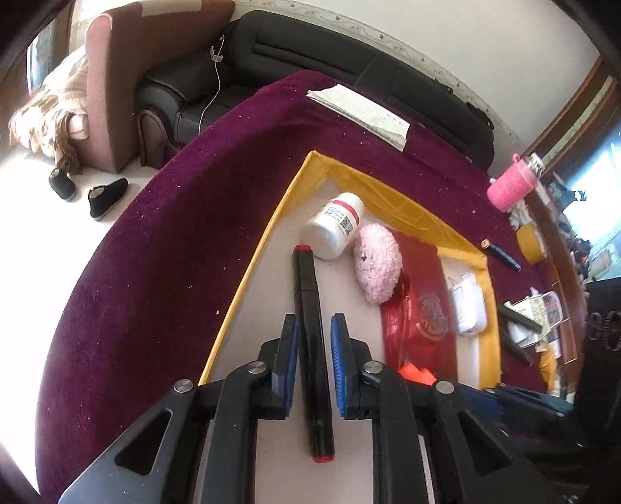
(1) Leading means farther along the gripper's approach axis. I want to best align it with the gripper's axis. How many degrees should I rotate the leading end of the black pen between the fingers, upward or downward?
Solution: Turn it 43° downward
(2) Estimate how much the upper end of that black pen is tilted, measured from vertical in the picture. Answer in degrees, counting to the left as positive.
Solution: 6
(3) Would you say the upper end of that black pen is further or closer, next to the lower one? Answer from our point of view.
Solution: Further
